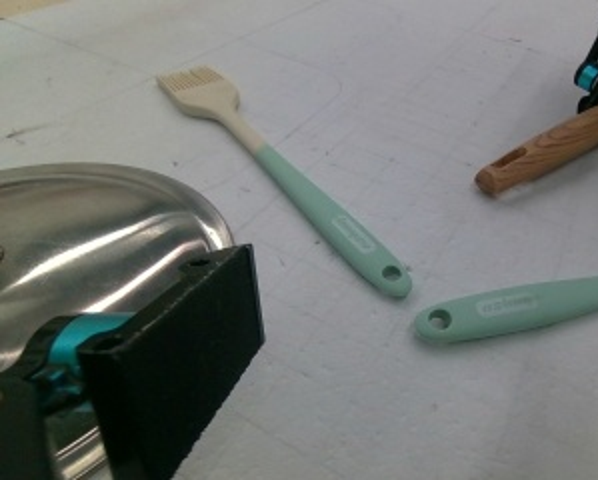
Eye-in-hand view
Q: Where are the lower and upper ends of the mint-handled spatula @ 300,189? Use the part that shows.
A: 405,294 and 175,62
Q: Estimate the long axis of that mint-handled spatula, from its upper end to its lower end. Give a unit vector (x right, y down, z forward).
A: (0.51, 0.59, -0.63)
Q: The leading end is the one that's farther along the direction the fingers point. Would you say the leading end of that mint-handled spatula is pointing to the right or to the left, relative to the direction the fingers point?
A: To the left
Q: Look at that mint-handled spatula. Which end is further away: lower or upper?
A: The upper end
